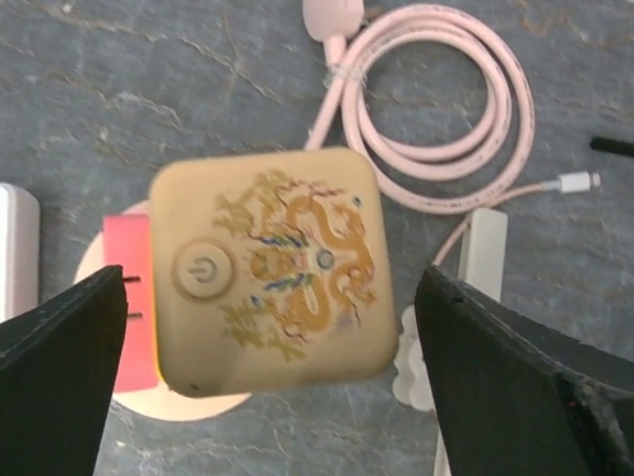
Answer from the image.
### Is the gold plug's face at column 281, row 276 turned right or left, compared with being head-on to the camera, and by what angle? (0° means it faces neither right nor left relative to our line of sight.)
2 deg right

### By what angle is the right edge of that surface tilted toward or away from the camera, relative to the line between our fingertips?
1 deg away

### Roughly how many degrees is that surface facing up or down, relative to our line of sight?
5 deg up

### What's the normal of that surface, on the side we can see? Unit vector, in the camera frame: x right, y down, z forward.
[0.09, -0.15, -0.98]

